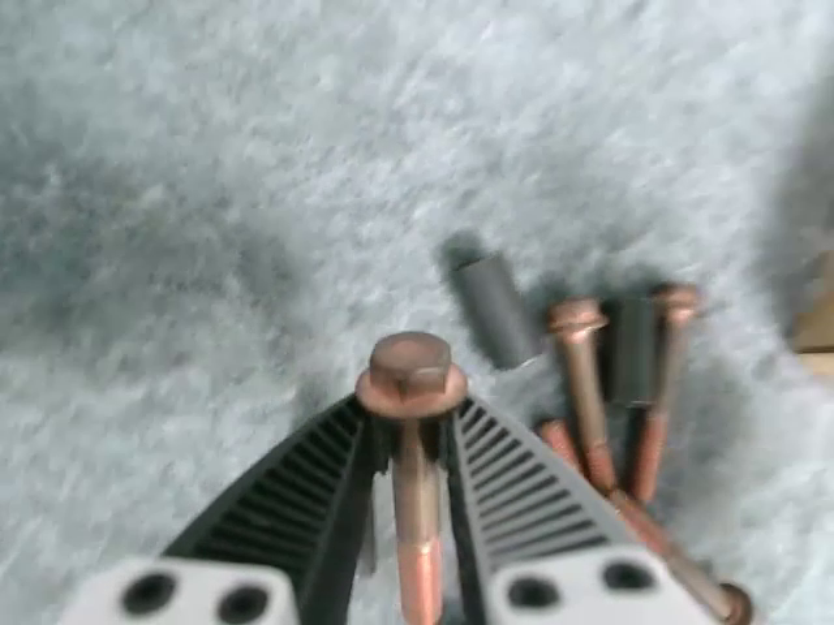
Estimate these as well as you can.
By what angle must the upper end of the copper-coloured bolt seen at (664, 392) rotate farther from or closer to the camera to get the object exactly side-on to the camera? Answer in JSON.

{"turn": "closer", "degrees": 3}

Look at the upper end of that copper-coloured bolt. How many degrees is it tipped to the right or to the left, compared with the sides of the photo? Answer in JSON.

{"direction": "right", "degrees": 12}

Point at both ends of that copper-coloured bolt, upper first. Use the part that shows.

(687, 285) and (641, 501)

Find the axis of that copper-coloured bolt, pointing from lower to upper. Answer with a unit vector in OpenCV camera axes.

x=0.24, y=-0.97, z=0.09

